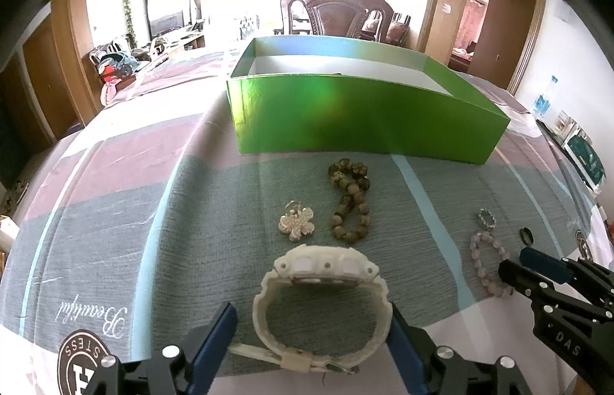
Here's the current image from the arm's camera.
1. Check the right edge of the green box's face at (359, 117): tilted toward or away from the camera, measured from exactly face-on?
away
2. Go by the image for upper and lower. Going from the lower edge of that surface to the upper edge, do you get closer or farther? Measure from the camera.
closer
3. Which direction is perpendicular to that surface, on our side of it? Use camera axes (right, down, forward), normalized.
[0.10, 0.76, -0.64]
